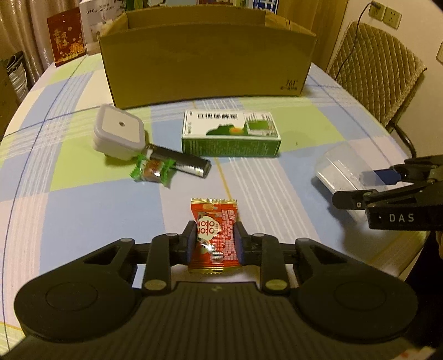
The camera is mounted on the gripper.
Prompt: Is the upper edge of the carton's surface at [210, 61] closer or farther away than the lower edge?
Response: closer

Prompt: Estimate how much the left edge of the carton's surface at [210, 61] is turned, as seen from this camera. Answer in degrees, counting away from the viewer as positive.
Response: -13

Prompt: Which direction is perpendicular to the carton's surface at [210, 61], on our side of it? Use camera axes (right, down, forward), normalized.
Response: x=0.23, y=0.82, z=-0.52

